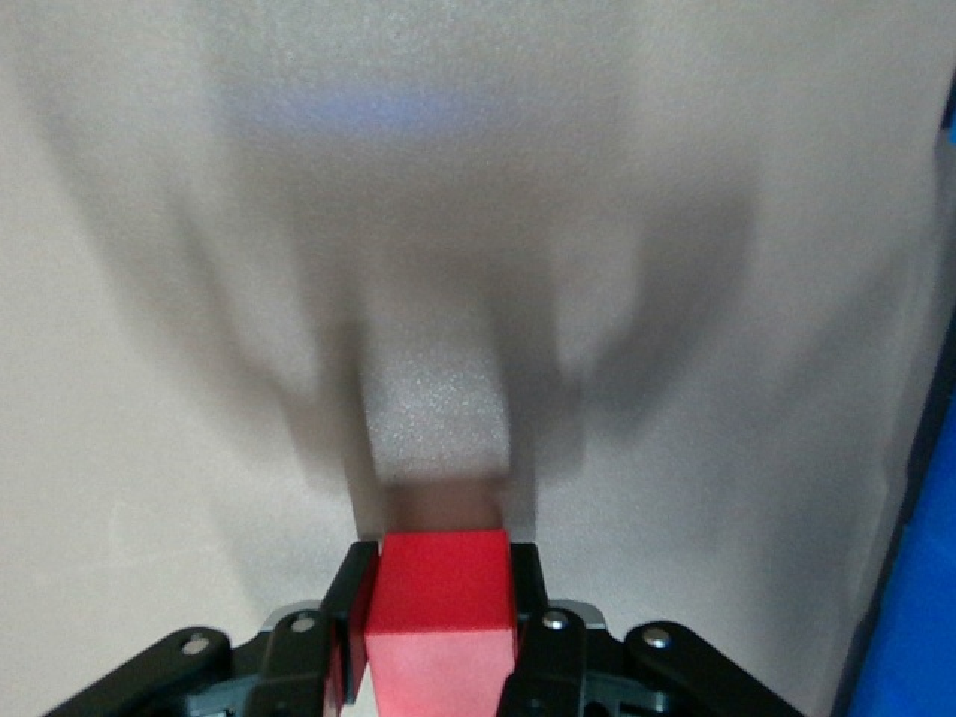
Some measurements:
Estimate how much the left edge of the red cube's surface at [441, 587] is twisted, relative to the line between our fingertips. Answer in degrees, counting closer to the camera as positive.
-3
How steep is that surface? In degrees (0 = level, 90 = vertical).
82 deg
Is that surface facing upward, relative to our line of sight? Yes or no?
Yes
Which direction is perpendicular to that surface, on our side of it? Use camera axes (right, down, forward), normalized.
(-0.06, -0.94, -0.33)
